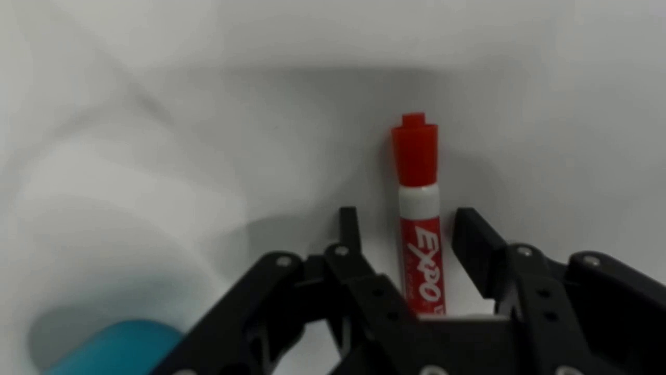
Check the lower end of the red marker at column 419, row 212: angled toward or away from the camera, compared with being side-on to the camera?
away from the camera
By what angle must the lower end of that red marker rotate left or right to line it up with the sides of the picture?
turn it left by 3 deg
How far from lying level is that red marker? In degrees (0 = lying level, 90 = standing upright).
0 deg
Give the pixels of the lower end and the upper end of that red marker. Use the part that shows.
column 424, row 314 and column 415, row 113
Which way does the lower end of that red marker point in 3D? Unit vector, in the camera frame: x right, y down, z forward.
(0.09, 0.97, 0.21)
